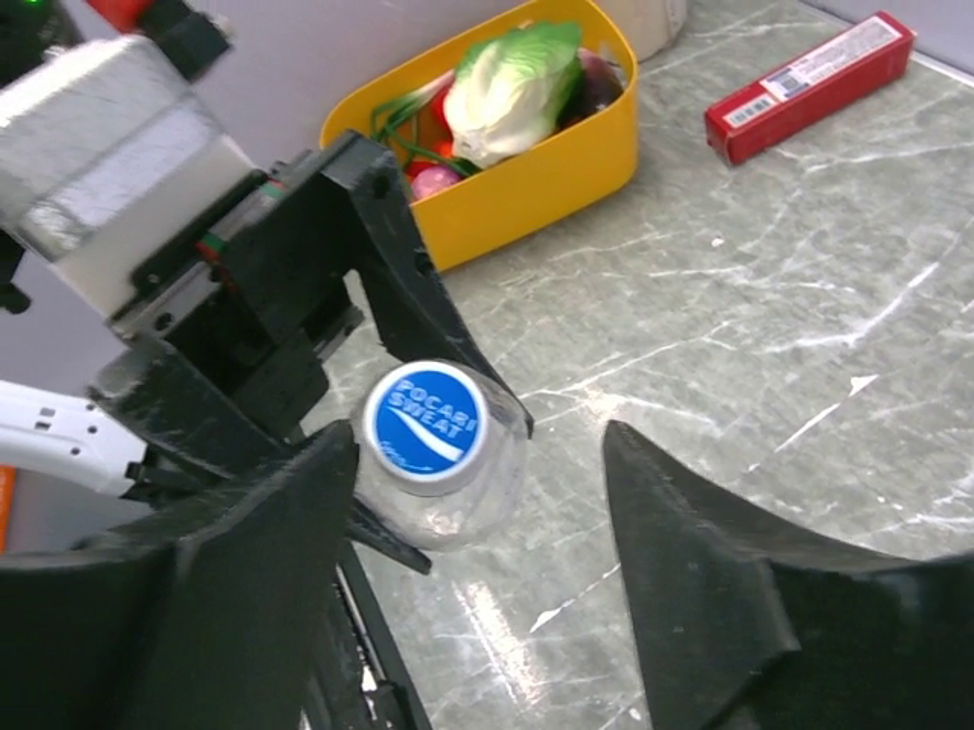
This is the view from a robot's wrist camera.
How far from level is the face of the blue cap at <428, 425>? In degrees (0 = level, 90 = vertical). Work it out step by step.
Normal (right, down, forward): (0.01, -0.26, -0.97)
Up: (-0.33, -0.45, -0.83)
Result: 24 deg
